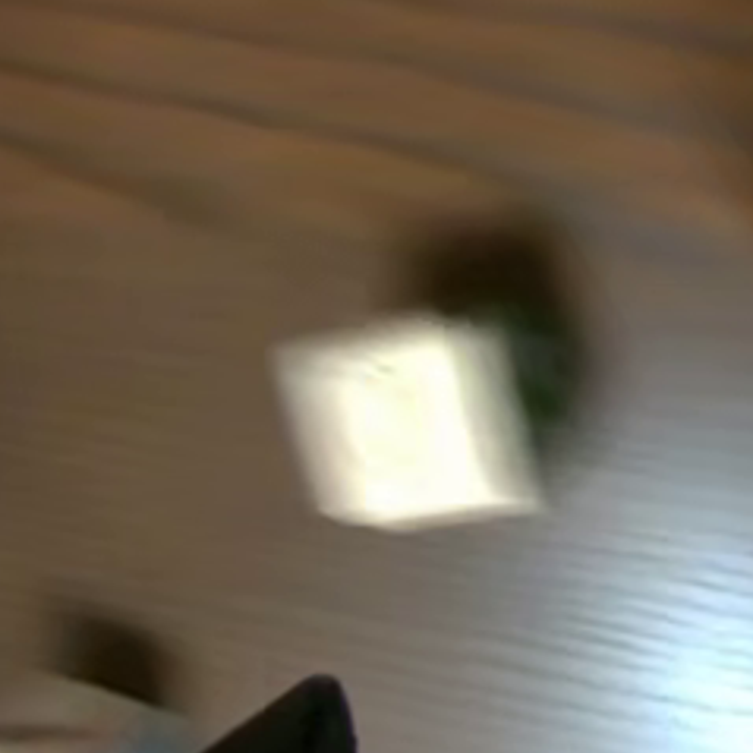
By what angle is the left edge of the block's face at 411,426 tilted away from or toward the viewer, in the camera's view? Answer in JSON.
{"direction": "away", "degrees": 29}
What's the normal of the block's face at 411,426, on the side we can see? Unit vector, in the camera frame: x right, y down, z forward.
(-0.50, 0.12, -0.86)
